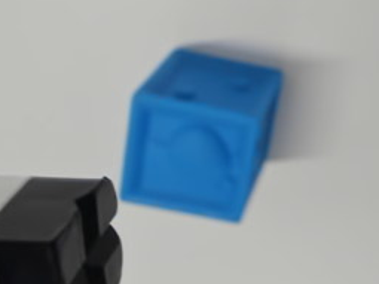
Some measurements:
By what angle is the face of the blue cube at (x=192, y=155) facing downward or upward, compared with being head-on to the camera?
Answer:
30° down.
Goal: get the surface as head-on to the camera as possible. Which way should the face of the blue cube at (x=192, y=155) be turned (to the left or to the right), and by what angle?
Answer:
Turn it 18° right.
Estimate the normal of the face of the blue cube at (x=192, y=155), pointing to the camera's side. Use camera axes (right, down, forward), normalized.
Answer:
(-0.27, 0.47, -0.84)
